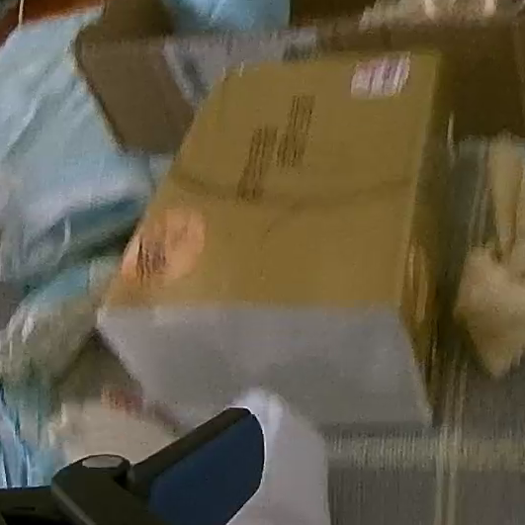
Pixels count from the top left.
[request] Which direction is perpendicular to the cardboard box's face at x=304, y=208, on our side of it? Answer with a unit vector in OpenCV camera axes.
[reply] (-0.30, -0.67, -0.68)
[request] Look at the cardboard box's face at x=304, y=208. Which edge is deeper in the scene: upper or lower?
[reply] Upper
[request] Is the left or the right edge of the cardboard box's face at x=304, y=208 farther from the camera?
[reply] Left
